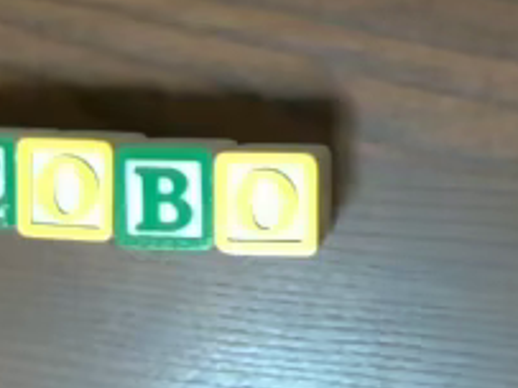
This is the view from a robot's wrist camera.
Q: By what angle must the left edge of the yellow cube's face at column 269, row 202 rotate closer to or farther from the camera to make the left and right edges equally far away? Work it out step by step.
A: Normal (right, down, forward): x=-0.23, y=0.12, z=-0.97
Result: Turn it 13 deg closer to the camera
